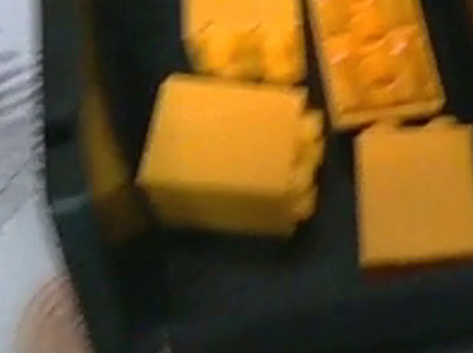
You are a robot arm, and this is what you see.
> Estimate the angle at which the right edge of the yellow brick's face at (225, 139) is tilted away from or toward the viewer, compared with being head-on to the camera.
toward the viewer by 8 deg
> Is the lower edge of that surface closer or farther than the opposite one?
closer
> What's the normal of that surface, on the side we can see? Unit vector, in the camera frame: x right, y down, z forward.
(-0.11, -0.41, -0.91)
